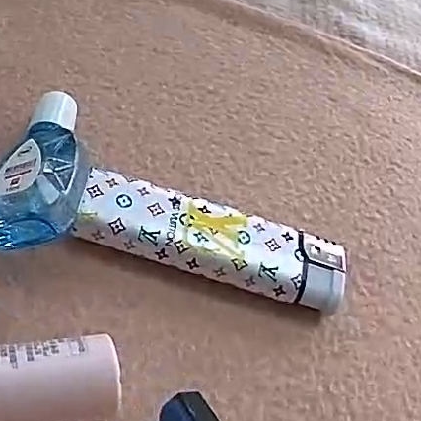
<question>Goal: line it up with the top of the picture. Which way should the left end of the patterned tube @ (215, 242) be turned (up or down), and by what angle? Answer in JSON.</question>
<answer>{"turn": "down", "degrees": 18}</answer>
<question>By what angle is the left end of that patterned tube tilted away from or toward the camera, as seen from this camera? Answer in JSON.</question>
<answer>{"direction": "toward", "degrees": 10}</answer>
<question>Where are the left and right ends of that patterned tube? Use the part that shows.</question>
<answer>(80, 201) and (347, 286)</answer>
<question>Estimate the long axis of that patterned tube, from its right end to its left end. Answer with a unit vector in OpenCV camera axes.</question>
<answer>(-0.95, -0.29, -0.14)</answer>
